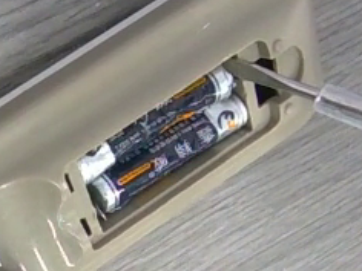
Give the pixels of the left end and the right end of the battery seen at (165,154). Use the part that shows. (93,201) and (243,103)
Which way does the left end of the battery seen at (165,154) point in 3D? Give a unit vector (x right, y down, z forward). (-0.72, 0.49, -0.49)
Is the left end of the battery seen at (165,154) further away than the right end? nope
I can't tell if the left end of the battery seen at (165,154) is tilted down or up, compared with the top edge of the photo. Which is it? down
